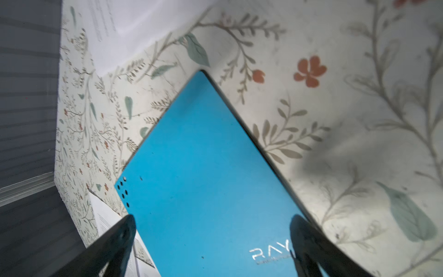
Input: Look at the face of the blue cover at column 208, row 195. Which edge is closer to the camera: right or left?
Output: The right edge.
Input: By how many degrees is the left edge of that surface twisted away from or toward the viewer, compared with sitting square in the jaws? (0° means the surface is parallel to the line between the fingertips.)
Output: 30° away from the viewer.
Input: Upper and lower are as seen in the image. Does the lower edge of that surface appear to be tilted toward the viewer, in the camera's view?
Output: No.
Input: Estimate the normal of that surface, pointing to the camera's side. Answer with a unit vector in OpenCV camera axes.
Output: x=-0.44, y=0.22, z=-0.87
